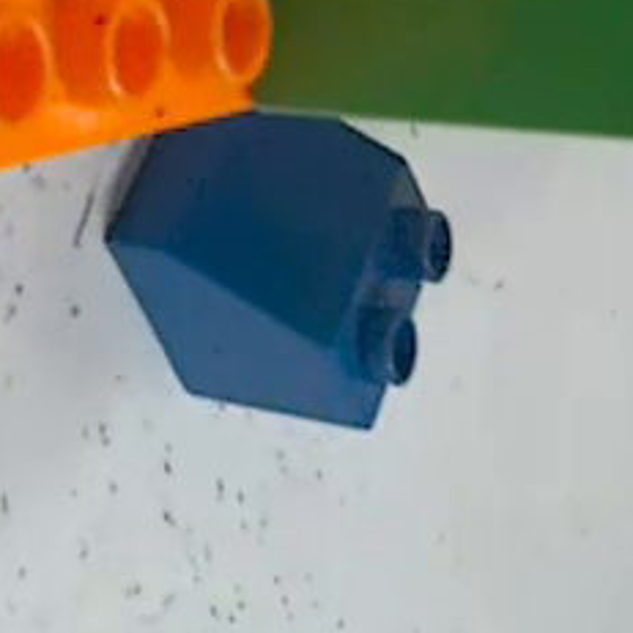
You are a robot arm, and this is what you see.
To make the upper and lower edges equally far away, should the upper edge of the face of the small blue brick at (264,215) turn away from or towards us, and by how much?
turn it towards us by 13°
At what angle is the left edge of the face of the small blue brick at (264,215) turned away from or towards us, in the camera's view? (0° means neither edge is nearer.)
away by 14°
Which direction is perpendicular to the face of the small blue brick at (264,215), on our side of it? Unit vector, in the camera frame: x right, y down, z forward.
[-0.21, -0.17, -0.96]
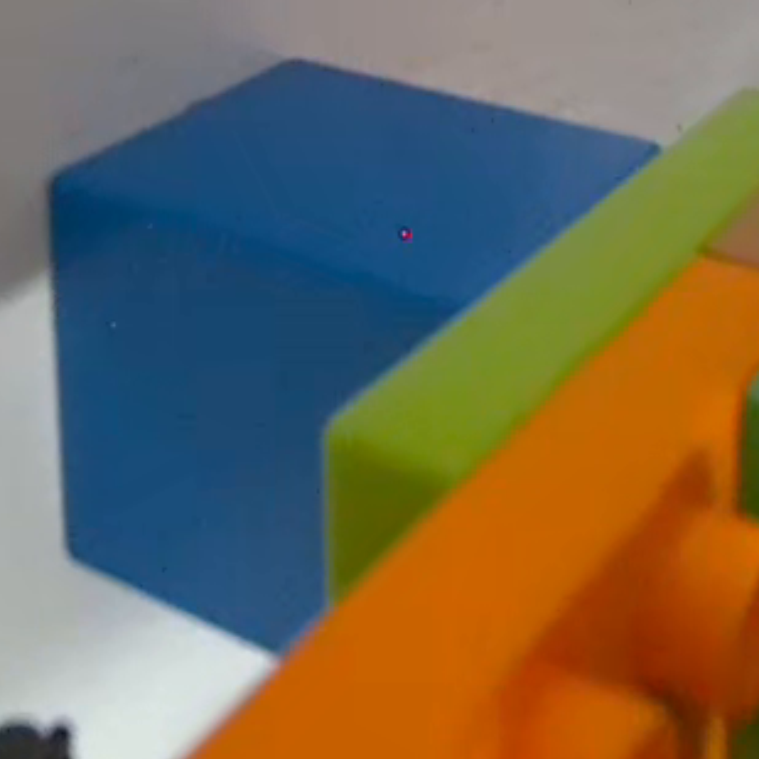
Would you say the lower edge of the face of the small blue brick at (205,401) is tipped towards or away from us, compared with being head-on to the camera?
away
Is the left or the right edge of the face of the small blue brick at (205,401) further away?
left
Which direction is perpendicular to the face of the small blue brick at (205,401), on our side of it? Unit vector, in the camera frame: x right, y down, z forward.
[-0.40, 0.49, -0.78]
